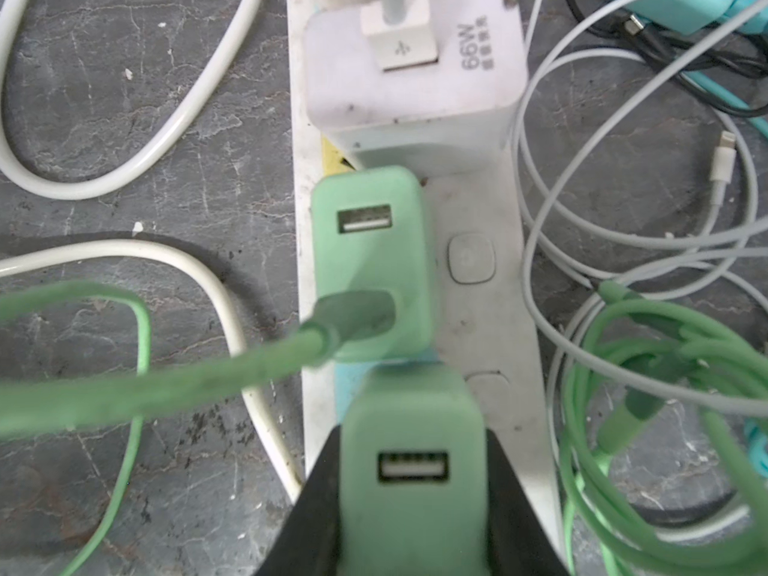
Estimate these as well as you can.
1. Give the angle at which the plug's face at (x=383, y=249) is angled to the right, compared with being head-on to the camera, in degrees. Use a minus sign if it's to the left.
-8
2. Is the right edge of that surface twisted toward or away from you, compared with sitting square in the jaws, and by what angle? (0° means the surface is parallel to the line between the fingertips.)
4° toward me
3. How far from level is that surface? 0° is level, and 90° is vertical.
2°
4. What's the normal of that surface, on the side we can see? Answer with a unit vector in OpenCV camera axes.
(-0.14, 0.02, -0.99)
